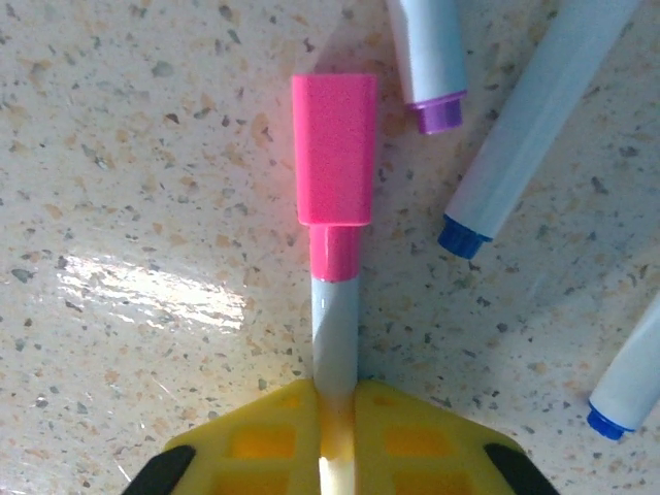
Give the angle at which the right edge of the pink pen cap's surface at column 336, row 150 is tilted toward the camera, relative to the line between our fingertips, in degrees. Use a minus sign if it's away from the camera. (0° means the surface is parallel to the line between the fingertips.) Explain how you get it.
Normal (right, down, forward): x=-0.01, y=0.33, z=-0.94
Line between the fingertips: x=1.00, y=-0.01, z=-0.01
Result: 0
